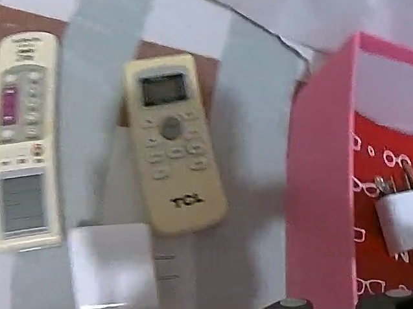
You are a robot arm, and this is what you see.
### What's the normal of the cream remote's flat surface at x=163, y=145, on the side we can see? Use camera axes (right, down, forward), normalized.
(0.15, -0.34, -0.93)

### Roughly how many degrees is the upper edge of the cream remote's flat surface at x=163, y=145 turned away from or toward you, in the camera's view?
21° away from me.

